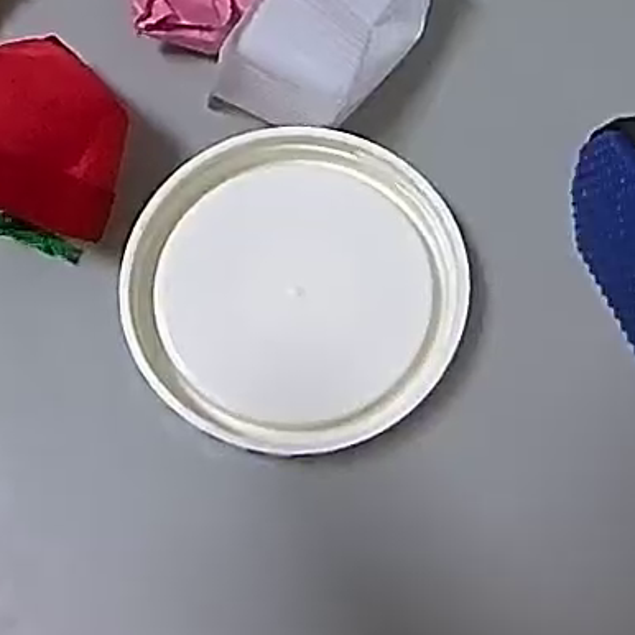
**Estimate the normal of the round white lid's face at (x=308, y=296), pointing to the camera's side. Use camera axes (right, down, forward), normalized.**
[-0.01, -0.13, -0.99]

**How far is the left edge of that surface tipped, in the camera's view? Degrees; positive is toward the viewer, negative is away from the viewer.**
-1

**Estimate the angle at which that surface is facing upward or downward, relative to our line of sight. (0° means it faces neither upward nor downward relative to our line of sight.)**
9 degrees up

